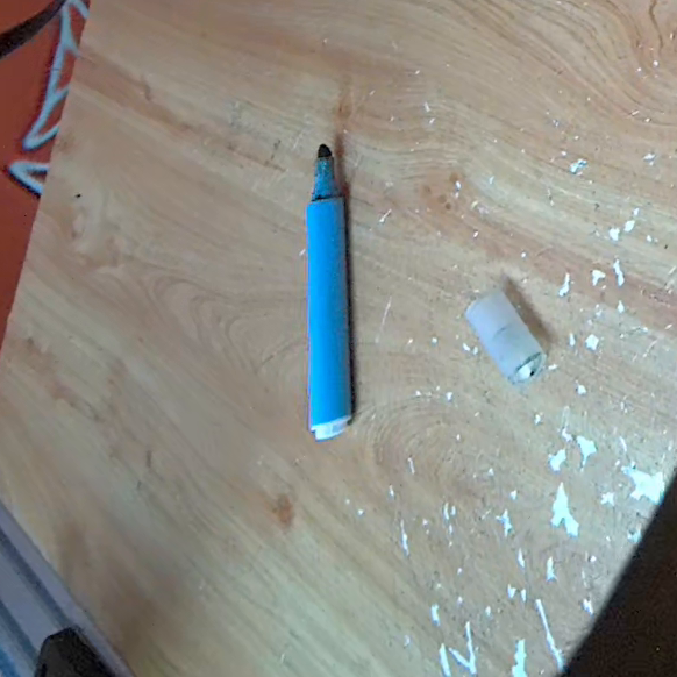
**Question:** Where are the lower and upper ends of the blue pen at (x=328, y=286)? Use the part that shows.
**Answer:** (x=331, y=437) and (x=324, y=146)

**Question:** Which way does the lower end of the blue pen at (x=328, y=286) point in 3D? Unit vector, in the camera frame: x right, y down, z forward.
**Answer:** (0.13, 0.99, -0.04)

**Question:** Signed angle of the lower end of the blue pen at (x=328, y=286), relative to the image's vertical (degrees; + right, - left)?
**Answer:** 1

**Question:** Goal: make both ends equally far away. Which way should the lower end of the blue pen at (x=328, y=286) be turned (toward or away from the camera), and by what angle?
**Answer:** Turn it away from the camera by 5°

